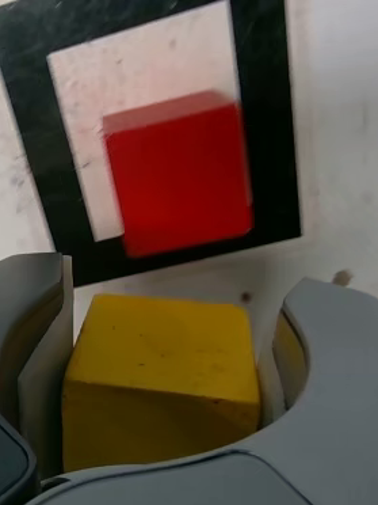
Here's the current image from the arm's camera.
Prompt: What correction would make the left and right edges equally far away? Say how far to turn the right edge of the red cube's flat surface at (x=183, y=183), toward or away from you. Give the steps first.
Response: Normal (right, down, forward): x=0.13, y=0.37, z=-0.92
Result: turn it 7° toward me

